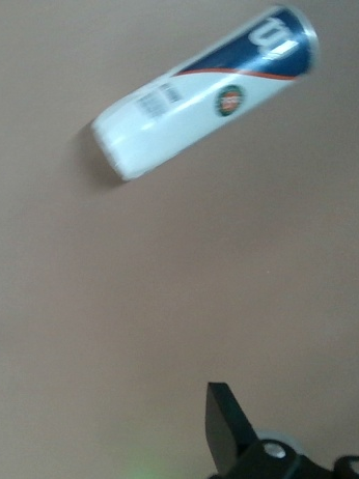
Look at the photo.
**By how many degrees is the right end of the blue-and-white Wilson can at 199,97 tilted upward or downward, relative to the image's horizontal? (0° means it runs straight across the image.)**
up by 31 degrees

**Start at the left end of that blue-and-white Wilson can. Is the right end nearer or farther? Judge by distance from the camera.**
farther

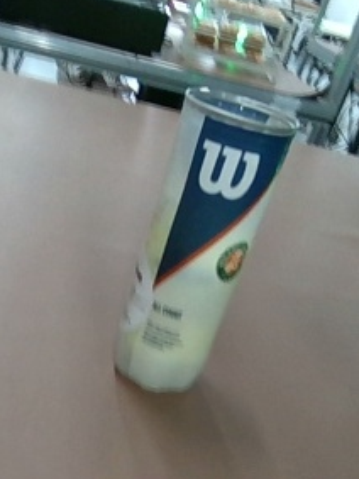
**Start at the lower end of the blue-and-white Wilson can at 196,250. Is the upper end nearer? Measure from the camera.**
yes

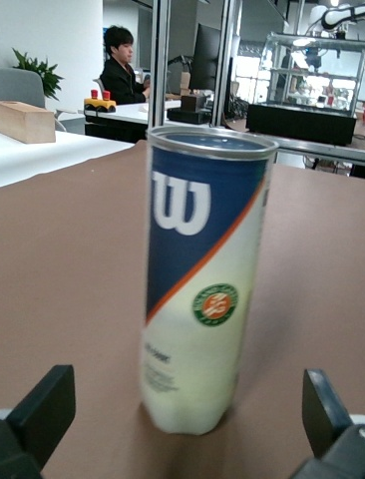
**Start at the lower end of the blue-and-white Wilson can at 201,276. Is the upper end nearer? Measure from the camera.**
yes

